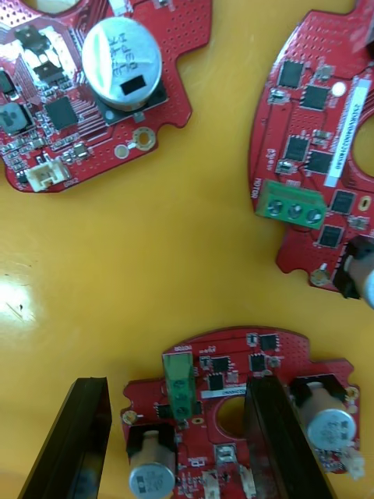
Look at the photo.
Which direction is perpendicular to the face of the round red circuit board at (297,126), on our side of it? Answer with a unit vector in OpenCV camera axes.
(-0.10, 0.33, -0.94)
